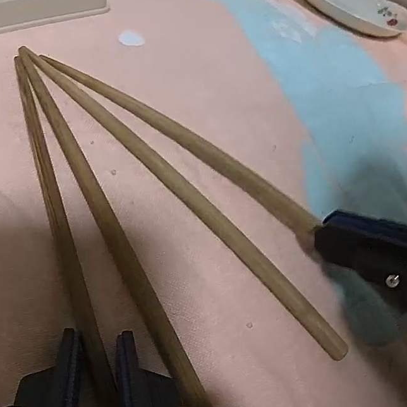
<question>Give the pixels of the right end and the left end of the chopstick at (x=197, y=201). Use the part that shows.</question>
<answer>(x=343, y=357) and (x=35, y=60)</answer>
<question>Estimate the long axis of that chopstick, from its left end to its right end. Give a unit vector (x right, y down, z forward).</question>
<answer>x=0.69, y=0.66, z=-0.28</answer>
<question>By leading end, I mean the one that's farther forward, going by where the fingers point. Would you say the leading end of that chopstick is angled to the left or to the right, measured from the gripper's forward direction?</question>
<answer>Left</answer>
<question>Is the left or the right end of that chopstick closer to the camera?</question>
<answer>Right</answer>
